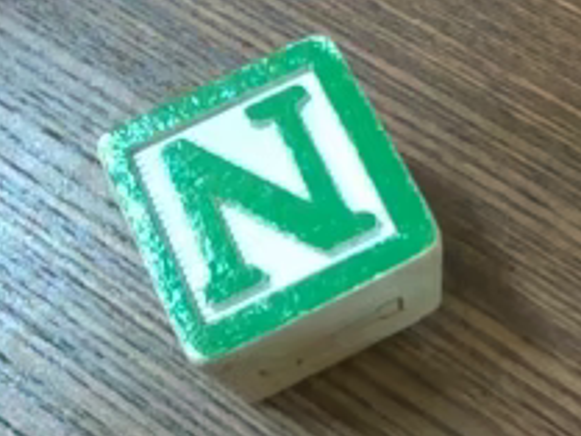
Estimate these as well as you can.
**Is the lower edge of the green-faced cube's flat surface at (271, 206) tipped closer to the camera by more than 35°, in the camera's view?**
No

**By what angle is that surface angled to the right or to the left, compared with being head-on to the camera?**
10° to the left

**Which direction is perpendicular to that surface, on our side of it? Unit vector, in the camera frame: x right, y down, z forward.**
(-0.15, -0.29, -0.95)

